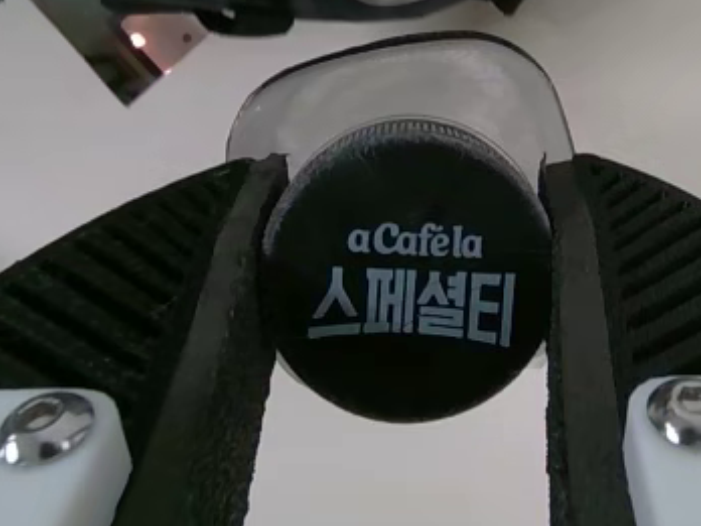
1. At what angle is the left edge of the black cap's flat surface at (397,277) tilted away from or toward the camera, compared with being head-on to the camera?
Away by 6 degrees.
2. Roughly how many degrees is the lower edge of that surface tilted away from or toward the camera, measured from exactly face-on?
Away by 15 degrees.
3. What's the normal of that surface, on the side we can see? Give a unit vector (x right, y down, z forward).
(-0.17, 0.24, -0.96)
